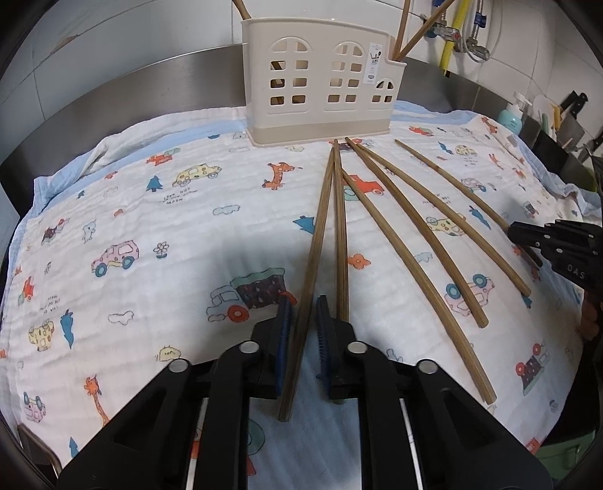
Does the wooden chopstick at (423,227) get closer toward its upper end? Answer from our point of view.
no
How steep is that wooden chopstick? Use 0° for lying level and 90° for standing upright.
0 degrees
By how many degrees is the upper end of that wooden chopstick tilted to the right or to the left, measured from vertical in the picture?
36 degrees left
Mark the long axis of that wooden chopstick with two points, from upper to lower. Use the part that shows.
(345,138) and (484,327)
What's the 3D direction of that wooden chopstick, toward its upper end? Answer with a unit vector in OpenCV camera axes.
[-0.31, -0.77, 0.56]
